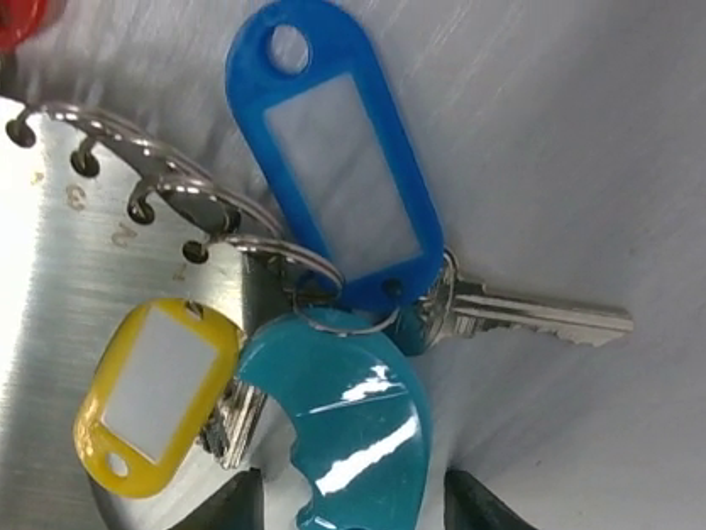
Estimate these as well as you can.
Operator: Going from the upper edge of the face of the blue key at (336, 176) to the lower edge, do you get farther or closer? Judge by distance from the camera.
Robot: Farther
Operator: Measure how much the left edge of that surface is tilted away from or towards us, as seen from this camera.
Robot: 6° away from us
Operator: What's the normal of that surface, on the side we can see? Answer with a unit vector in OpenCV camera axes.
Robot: (-0.08, 0.50, -0.86)
